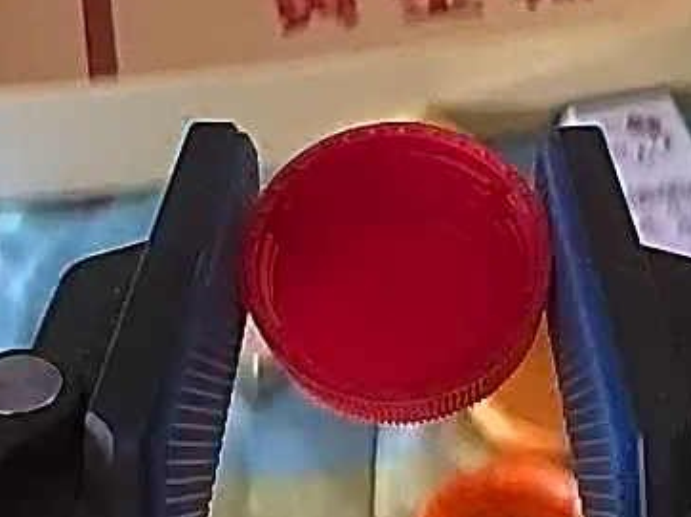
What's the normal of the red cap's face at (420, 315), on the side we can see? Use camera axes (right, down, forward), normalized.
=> [0.04, -0.04, -1.00]
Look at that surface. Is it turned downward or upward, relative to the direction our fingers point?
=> Upward.
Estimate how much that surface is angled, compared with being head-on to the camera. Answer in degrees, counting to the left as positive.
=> -6
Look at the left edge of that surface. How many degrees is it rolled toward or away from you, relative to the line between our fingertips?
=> Toward me by 4°.
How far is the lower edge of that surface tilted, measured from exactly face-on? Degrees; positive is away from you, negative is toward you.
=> 0
